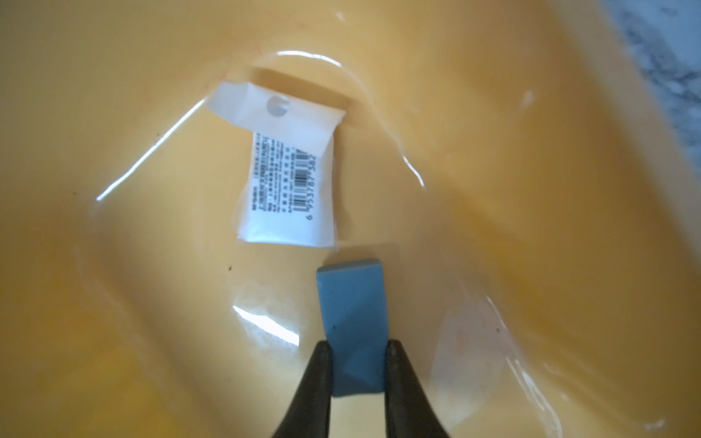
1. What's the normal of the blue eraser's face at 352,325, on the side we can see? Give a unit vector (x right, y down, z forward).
x=-0.01, y=0.04, z=-1.00
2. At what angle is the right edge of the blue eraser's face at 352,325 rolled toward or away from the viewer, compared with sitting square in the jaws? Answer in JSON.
{"direction": "none", "degrees": 0}
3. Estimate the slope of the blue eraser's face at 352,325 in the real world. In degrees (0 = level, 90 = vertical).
8 deg
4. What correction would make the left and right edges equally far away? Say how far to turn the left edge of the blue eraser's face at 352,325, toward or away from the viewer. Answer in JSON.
{"turn": "none", "degrees": 0}
